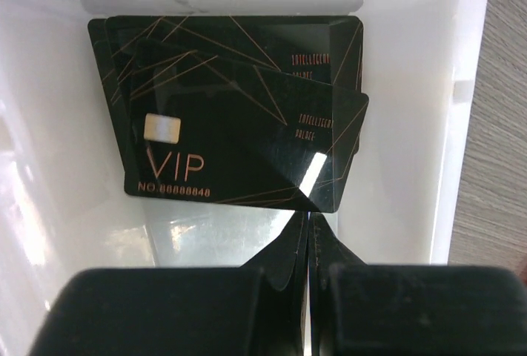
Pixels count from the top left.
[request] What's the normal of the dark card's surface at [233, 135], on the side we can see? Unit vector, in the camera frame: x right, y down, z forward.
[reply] x=0.16, y=0.33, z=-0.93
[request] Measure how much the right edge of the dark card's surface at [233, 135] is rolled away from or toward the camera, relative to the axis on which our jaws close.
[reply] away from the camera by 17 degrees
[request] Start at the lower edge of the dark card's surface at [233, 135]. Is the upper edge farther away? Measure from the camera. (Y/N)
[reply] N
